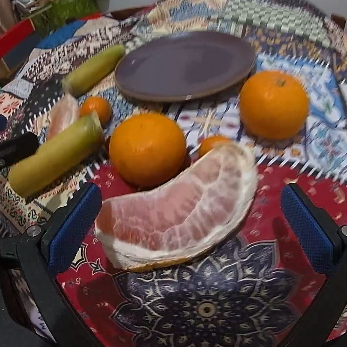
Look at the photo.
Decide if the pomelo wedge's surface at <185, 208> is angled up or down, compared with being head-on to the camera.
up
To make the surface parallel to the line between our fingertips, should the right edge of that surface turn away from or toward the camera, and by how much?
turn it toward the camera by 3 deg
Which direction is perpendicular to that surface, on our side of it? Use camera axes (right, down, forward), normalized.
[-0.01, -0.34, -0.94]
